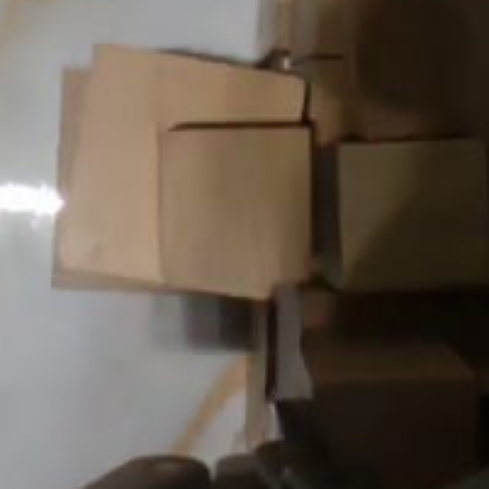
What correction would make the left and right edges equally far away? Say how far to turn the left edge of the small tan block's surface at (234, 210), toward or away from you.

turn it 3° away from me

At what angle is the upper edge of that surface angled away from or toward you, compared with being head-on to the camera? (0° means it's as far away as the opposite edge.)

4° toward

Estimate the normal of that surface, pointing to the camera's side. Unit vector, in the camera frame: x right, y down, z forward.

[0.07, 0.10, -0.99]

